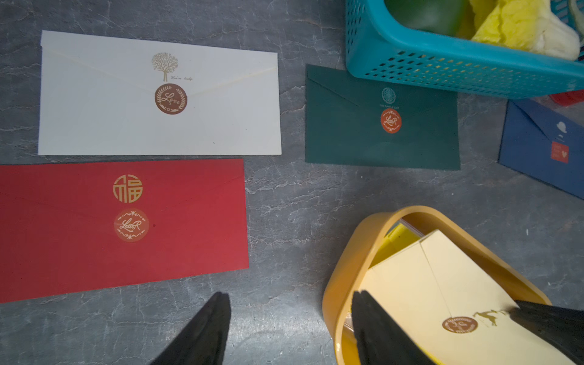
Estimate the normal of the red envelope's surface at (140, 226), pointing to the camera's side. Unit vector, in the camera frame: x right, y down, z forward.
x=0.21, y=-0.05, z=-0.98
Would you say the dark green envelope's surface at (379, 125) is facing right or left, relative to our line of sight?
right
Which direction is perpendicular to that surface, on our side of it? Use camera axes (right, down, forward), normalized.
x=0.21, y=-0.05, z=-0.98
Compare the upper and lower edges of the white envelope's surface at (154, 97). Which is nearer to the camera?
lower
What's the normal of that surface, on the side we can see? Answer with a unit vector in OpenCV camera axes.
x=0.21, y=-0.07, z=-0.97
